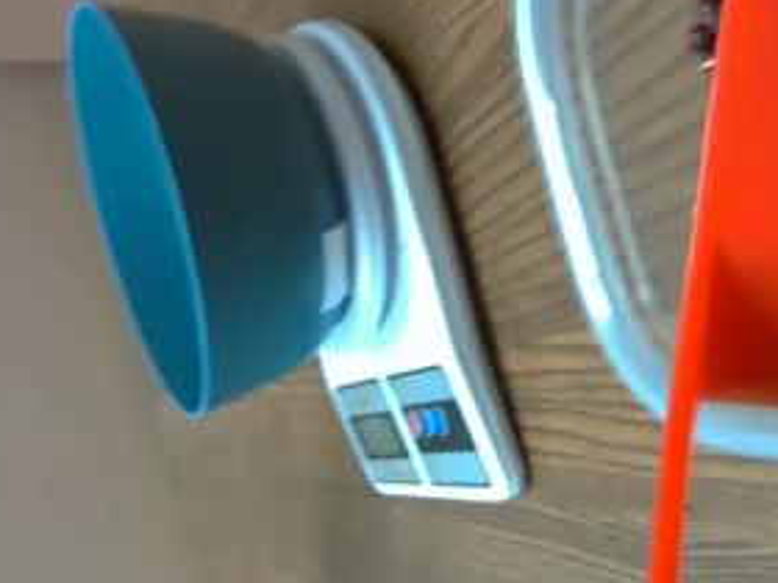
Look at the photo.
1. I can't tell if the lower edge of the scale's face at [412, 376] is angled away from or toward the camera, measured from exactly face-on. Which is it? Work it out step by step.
Normal (right, down, forward): x=-0.86, y=0.31, z=-0.40
Result: away
